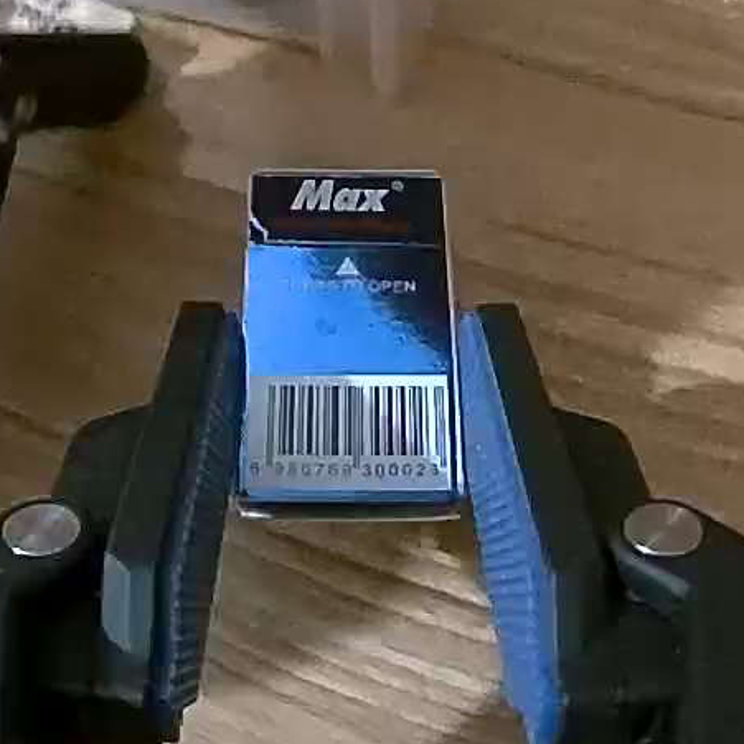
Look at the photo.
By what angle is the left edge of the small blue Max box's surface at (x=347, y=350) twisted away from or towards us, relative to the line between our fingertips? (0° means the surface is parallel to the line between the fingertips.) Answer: 2 degrees away
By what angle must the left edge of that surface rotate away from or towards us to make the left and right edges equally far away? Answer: Turn it 1 degree towards us
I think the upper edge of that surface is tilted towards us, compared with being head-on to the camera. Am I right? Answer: No
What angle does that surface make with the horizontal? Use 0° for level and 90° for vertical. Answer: 5 degrees
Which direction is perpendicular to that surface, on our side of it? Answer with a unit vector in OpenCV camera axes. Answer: (0.00, -0.42, -0.91)
